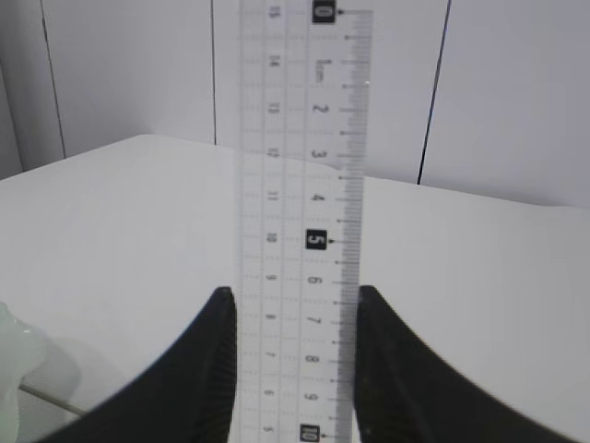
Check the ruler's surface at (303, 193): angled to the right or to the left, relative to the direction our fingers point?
To the left.
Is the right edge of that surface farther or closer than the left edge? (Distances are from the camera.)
Closer.
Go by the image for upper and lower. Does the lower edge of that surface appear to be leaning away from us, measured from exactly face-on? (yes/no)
Yes.
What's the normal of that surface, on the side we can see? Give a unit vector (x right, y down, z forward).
[-0.17, 0.20, -0.97]
